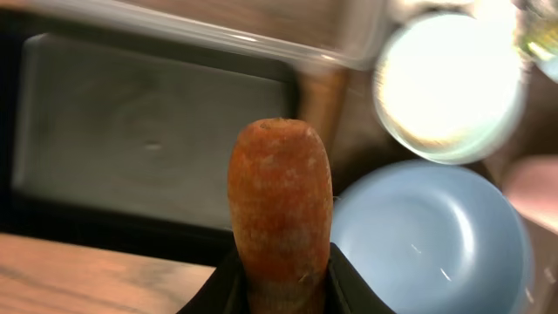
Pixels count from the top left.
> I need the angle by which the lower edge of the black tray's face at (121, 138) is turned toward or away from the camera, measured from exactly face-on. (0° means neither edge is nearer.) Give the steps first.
Normal (right, down, forward): x=0.04, y=0.11, z=-0.99
Result: away by 3°
